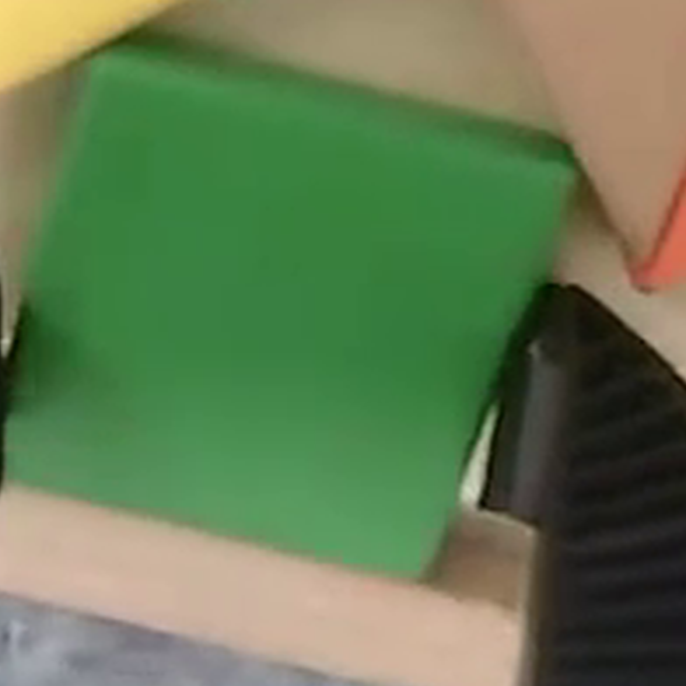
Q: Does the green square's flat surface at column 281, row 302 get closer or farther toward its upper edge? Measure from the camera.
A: Closer
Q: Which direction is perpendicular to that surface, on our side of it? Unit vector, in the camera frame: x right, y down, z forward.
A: (0.07, 0.49, -0.87)
